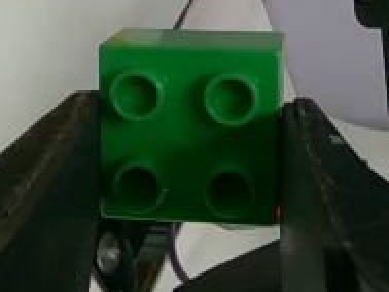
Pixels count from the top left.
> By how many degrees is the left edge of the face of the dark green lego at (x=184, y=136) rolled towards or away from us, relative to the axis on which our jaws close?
Away by 7°
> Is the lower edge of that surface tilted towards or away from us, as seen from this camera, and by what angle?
Away by 13°
